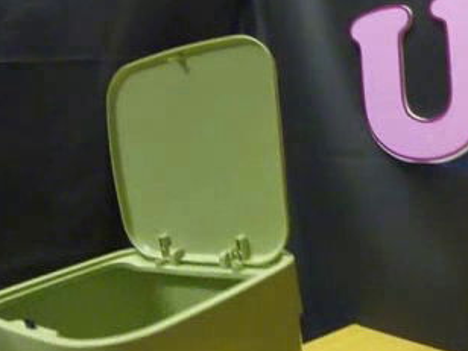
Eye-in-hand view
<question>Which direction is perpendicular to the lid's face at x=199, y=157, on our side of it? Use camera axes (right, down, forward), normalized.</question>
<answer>[-0.58, 0.13, -0.80]</answer>
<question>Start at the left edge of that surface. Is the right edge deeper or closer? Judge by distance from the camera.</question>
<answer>closer</answer>
